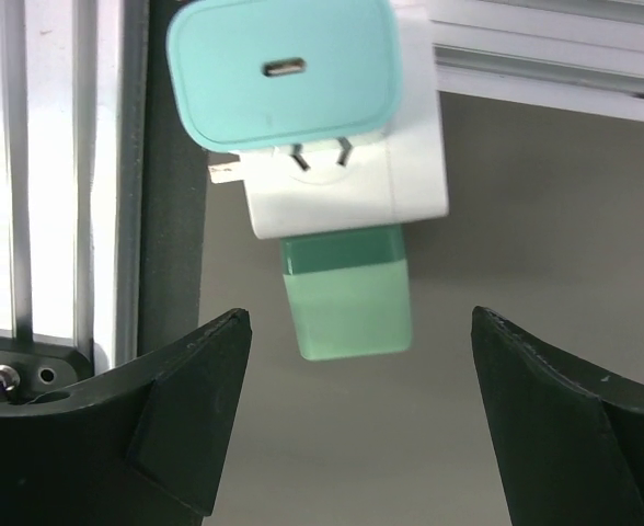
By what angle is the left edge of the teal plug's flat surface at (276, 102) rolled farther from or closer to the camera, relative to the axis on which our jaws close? 2 degrees farther from the camera
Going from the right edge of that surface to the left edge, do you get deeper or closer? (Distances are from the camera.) deeper
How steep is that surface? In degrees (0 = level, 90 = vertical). 1 degree
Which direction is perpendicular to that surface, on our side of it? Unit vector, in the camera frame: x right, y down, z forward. [-0.12, 0.19, -0.97]
